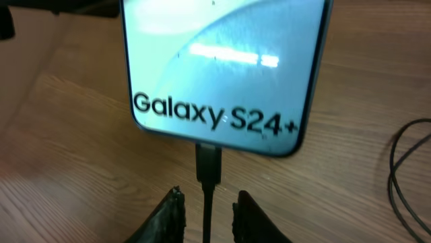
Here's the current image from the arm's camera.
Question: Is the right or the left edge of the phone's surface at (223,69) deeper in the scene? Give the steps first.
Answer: Normal (right, down, forward): (-0.26, 0.36, -0.89)
Result: The left edge

